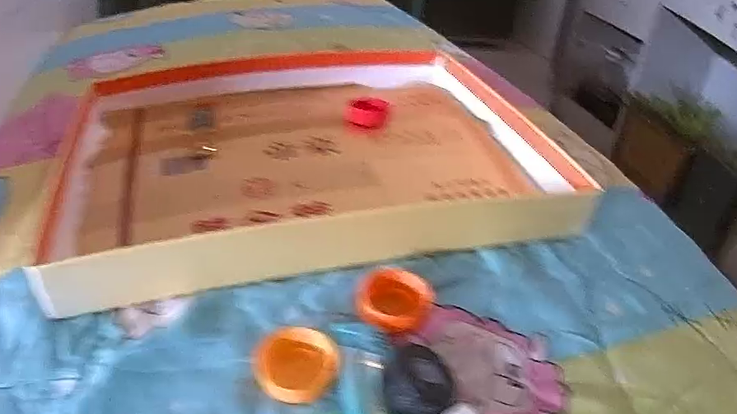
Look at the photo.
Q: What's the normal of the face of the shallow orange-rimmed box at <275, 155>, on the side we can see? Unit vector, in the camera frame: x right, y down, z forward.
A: x=0.08, y=-0.81, z=-0.59
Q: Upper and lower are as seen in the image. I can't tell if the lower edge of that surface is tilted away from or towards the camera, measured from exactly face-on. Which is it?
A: Towards.
